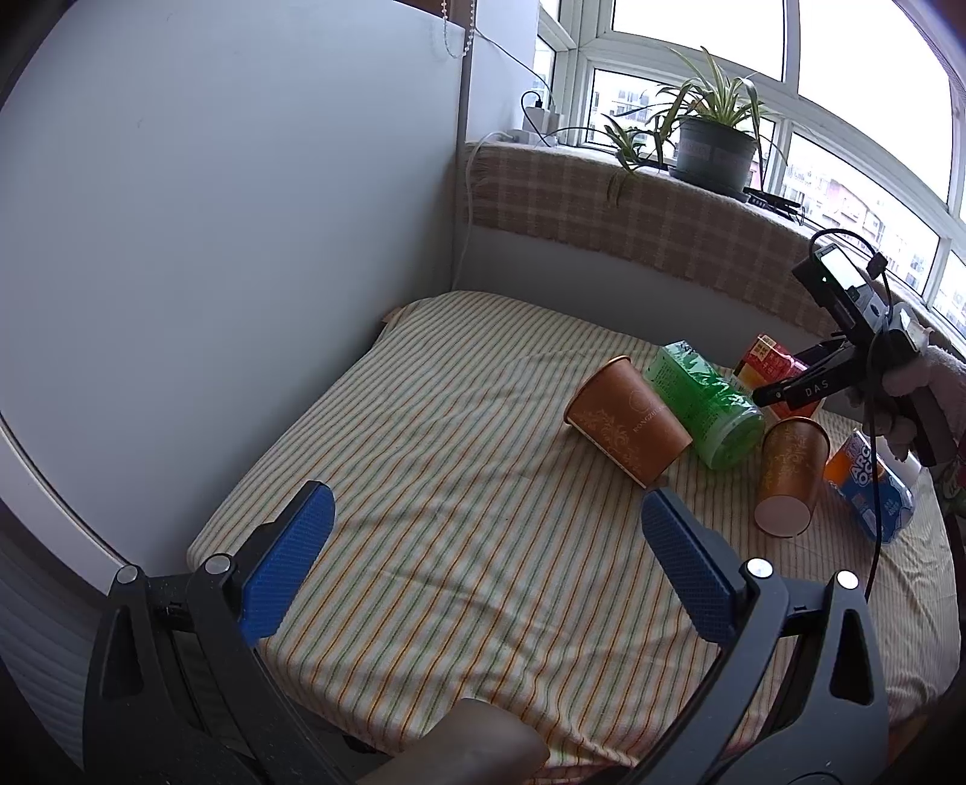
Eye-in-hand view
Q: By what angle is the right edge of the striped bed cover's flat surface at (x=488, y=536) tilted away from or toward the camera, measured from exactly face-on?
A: away by 6°
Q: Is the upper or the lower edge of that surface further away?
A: upper
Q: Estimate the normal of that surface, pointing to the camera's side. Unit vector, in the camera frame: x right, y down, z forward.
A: x=0.08, y=-0.76, z=-0.65
